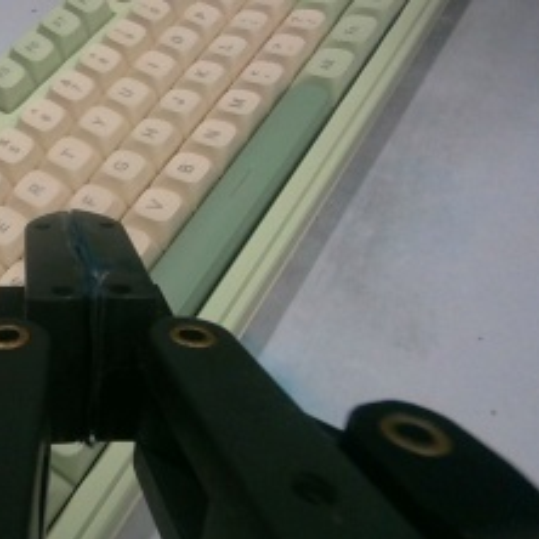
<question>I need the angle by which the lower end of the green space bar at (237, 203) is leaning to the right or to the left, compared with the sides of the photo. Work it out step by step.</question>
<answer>Ends: lower (164, 305); upper (321, 86)
Result: 36° to the left</answer>
